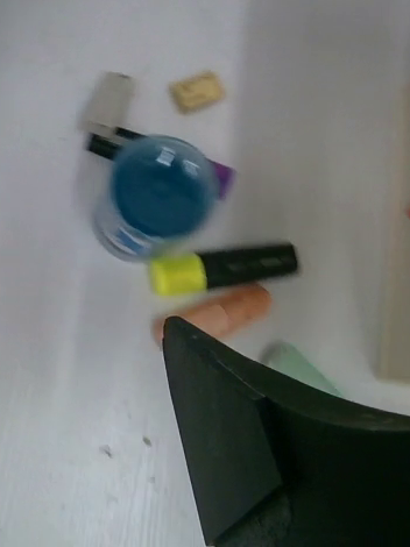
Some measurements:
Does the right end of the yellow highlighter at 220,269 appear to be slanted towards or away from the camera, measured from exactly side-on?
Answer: away
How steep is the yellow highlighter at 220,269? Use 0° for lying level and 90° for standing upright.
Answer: 2 degrees
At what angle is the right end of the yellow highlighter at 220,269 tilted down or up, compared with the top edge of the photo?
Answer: 9 degrees up
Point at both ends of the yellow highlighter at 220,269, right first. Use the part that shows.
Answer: 297,257 and 150,280
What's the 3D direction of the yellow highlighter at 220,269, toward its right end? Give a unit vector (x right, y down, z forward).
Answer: x=0.90, y=-0.15, z=0.40
